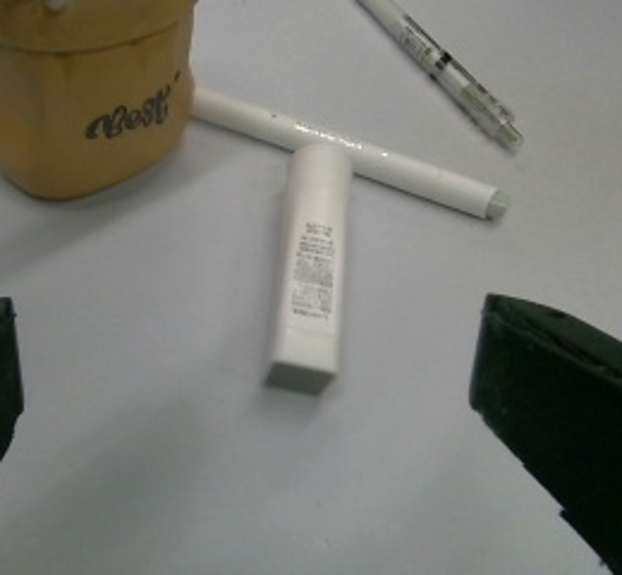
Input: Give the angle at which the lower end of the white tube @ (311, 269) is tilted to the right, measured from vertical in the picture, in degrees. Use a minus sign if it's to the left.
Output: -5
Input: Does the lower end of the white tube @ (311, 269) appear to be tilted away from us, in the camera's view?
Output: No.
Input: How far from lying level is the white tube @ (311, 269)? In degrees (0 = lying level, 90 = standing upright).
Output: 3°.
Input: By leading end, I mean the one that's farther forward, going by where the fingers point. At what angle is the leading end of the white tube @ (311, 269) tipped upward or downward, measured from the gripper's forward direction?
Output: 41° up.
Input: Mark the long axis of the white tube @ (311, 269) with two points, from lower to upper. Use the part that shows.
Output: (299, 391) and (323, 144)
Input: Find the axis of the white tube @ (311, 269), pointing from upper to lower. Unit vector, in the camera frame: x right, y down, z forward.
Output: (-0.08, 0.83, -0.55)
